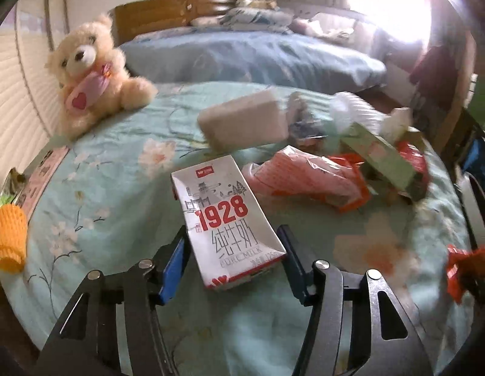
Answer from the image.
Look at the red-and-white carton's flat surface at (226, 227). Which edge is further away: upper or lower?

The upper edge.

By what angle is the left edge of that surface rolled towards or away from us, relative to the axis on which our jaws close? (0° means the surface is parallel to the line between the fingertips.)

4 degrees away from us.

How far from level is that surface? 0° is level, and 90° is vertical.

3 degrees.

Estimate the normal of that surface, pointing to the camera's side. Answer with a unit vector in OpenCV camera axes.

x=-0.01, y=-0.63, z=-0.77

